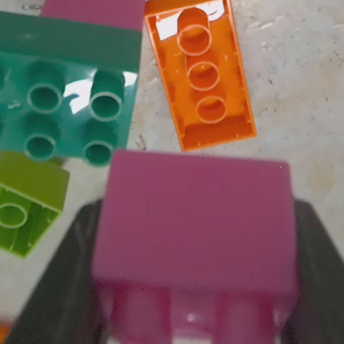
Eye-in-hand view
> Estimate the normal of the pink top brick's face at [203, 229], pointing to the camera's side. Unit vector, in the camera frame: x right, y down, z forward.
(0.02, -0.39, -0.92)
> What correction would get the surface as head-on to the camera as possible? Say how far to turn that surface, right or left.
turn it left by 4 degrees
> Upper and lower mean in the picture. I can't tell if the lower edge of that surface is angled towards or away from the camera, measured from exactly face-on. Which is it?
towards
